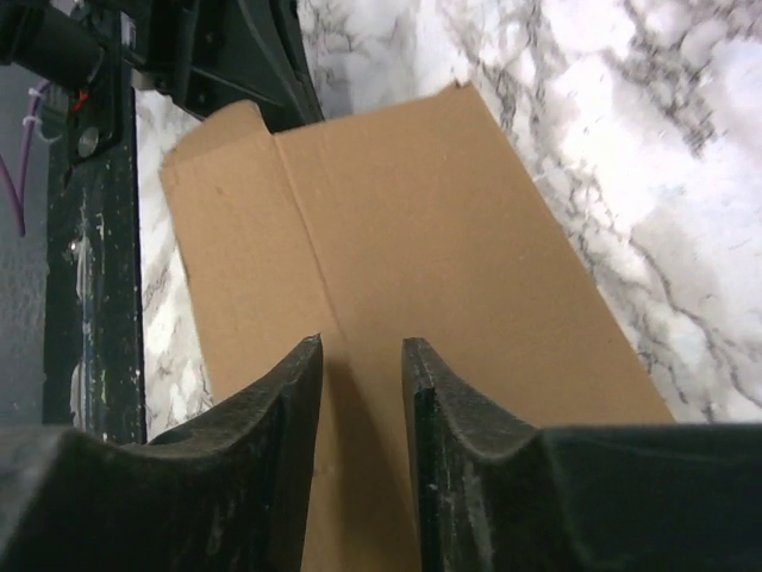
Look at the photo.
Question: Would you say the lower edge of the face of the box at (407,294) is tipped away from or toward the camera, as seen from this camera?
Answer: toward the camera

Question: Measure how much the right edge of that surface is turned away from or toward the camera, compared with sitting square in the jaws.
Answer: 0°

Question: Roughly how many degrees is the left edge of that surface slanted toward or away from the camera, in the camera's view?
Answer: 4° toward the camera

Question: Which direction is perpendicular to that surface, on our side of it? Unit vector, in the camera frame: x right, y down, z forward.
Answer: [0.01, -0.41, -0.91]

